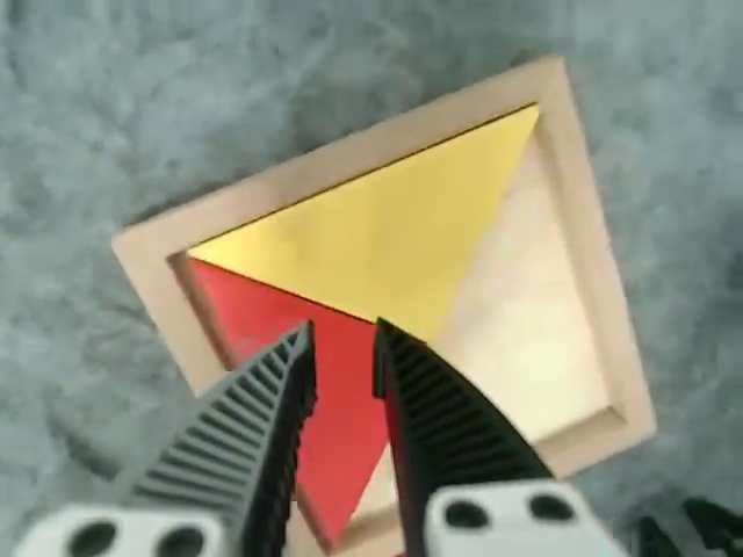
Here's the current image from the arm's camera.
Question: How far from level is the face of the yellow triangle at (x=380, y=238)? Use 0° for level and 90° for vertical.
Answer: 4 degrees.

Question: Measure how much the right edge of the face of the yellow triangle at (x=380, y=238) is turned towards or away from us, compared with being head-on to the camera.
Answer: 7 degrees away from us.

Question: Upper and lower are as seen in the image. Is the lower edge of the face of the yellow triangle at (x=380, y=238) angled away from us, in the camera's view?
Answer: Yes.

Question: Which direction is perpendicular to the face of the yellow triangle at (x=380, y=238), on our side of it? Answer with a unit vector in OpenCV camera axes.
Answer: [0.11, 0.27, -0.96]

